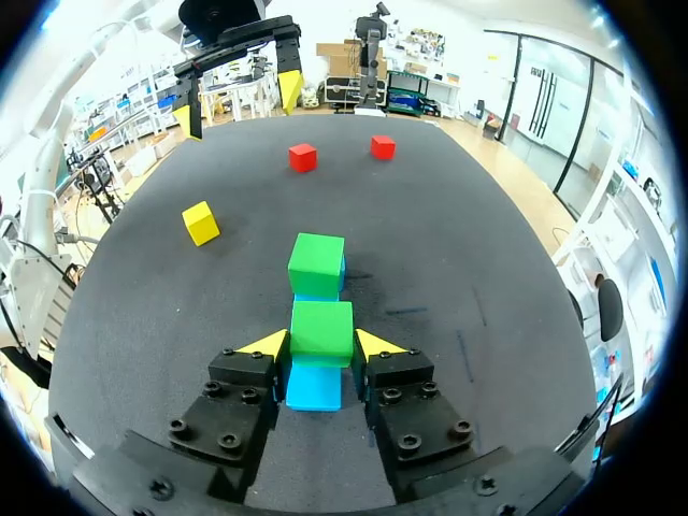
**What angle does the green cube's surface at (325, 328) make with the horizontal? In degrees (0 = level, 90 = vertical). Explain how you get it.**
Normal (right, down, forward): x=0.05, y=-0.63, z=-0.78
Up: x=0.07, y=-0.63, z=-0.78
Result: 1 degree

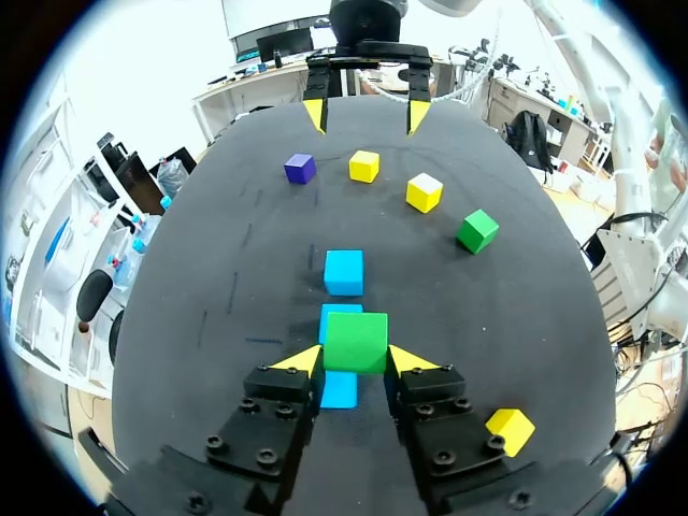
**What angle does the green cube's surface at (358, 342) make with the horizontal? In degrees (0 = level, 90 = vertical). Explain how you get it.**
Normal (right, down, forward): x=-0.08, y=-0.54, z=-0.84
Up: x=-0.10, y=-0.55, z=-0.83
Result: 1 degree

